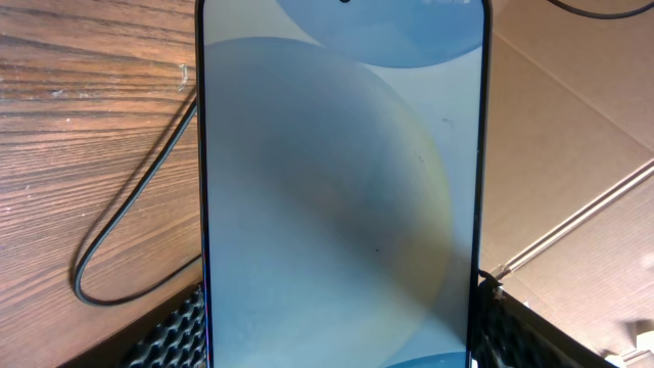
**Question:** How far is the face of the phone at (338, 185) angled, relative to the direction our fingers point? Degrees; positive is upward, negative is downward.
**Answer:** 13

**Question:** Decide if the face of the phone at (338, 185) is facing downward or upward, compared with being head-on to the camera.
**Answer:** Down.

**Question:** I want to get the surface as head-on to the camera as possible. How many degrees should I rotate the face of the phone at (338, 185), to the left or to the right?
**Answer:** Turn it 3° left.

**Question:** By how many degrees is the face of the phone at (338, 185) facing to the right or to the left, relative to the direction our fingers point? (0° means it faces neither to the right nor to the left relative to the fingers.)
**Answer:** 1° right.

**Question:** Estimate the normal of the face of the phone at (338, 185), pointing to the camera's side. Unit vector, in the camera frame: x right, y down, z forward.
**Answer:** (0.02, 0.23, -0.97)

